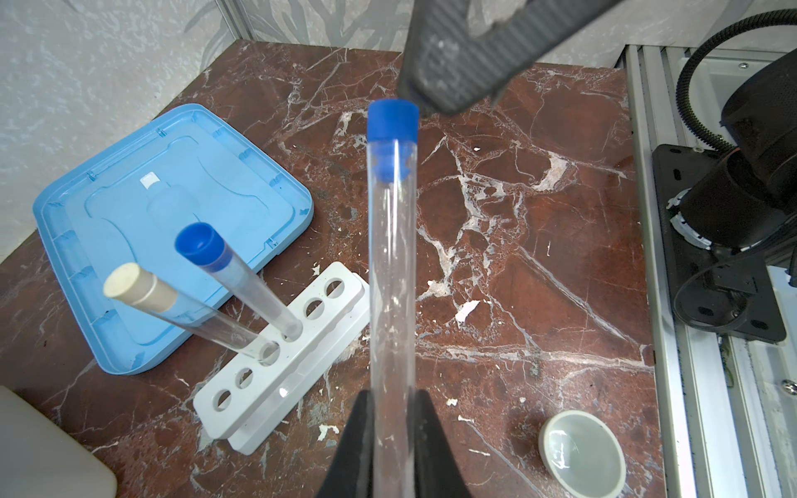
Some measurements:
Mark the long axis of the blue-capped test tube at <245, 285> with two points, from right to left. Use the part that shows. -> <300, 335> and <183, 228>
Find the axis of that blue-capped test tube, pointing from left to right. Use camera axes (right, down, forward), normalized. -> (0.05, 0.54, 0.84)
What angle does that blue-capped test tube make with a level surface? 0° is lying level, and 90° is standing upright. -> 87°
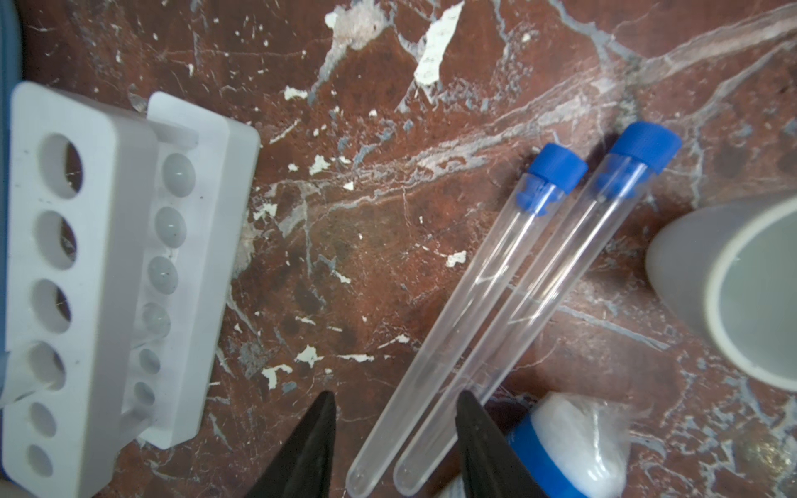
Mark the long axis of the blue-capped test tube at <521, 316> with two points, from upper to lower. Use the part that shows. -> <661, 126> and <396, 487>
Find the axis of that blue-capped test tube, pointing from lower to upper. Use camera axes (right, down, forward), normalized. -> (0.49, -0.83, -0.26)
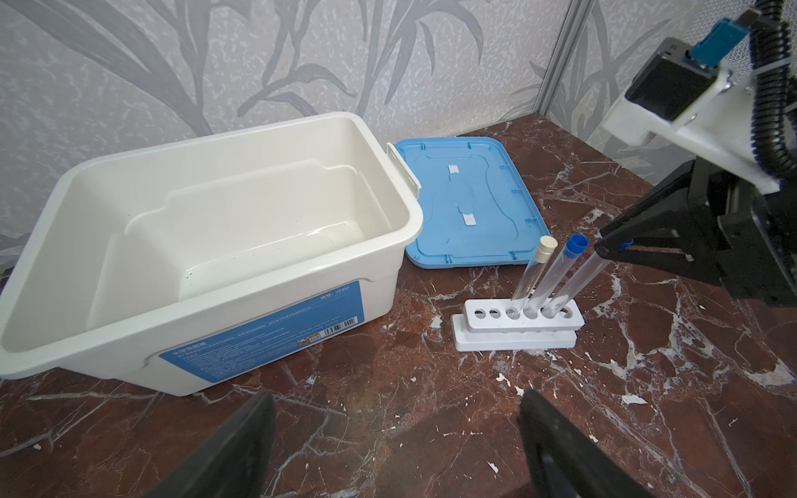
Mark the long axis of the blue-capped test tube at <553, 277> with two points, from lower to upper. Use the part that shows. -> <525, 315> and <583, 235>
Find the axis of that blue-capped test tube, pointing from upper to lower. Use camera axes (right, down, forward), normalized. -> (-0.03, 0.65, 0.76)
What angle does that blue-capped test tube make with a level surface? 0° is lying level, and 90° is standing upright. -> 88°
